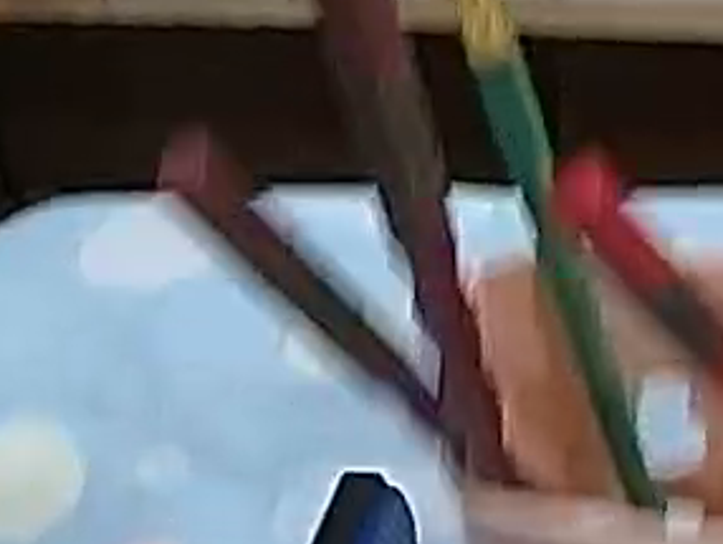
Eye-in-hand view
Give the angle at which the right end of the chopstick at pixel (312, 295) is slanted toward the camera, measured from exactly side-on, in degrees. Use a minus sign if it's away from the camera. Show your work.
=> Ends: right (463, 439); left (164, 148)
Axis, left to right (right, down, forward): x=0.51, y=0.52, z=0.68
Result: -43
